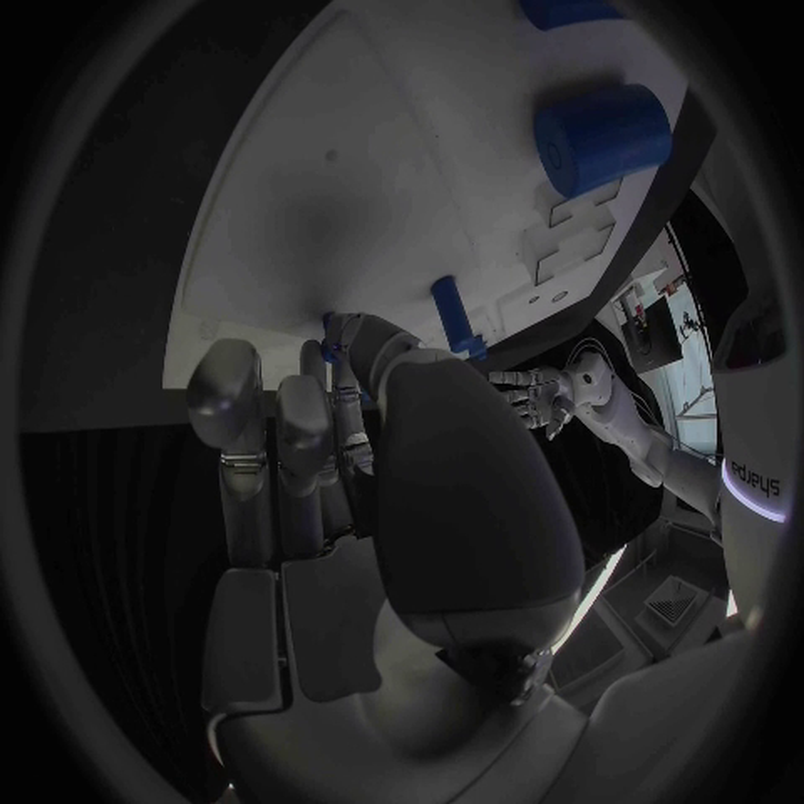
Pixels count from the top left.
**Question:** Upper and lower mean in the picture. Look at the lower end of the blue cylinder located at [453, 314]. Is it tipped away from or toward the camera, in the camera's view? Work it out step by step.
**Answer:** Ends: lower [464, 350]; upper [440, 279]
Axis, upper to lower (right, down, forward): (0.32, 0.94, -0.09)
Result: Toward the camera

